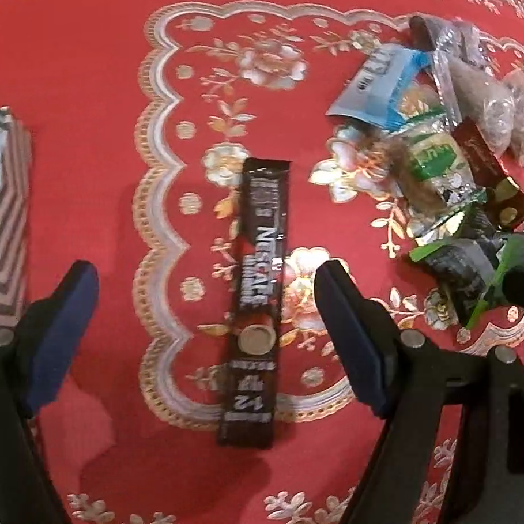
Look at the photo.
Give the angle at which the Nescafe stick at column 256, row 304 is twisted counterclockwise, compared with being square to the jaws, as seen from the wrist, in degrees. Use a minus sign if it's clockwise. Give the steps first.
Ends: upper column 264, row 158; lower column 241, row 446
Axis, lower to upper (right, down, forward): x=0.06, y=-0.98, z=0.17
Fingers: x=-0.16, y=-0.50, z=0.85
Result: -7
